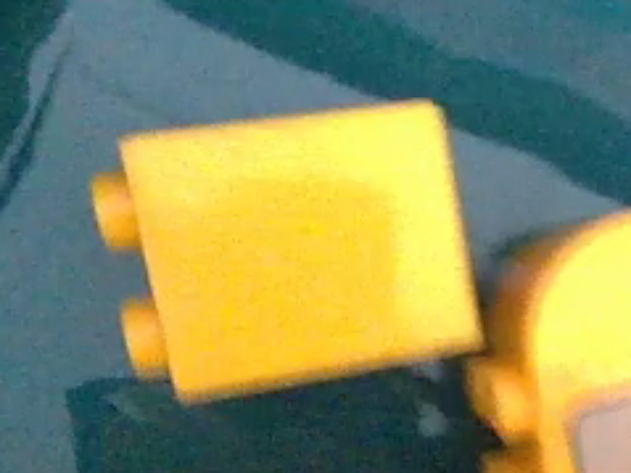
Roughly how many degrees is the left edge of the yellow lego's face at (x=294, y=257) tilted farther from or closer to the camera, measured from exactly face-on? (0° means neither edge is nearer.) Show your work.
Normal (right, down, forward): x=0.03, y=-0.07, z=-1.00
Result: 1 degree closer to the camera
